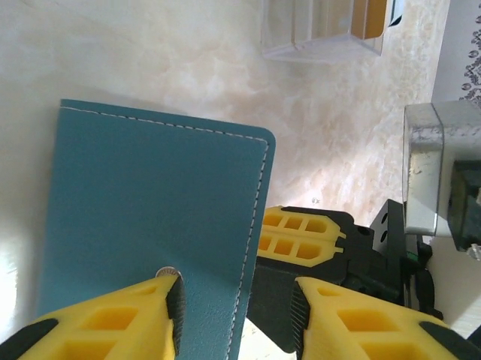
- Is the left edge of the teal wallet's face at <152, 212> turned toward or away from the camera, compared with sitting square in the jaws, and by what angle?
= Away from the camera by 11°.
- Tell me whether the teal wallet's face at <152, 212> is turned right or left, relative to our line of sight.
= Left.
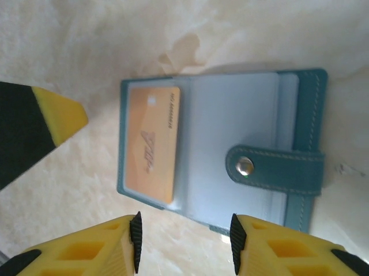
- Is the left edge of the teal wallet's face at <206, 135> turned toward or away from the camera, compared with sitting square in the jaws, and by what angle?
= Away from the camera by 35°.
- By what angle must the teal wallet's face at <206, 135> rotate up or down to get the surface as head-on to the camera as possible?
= Turn it up by 4°.
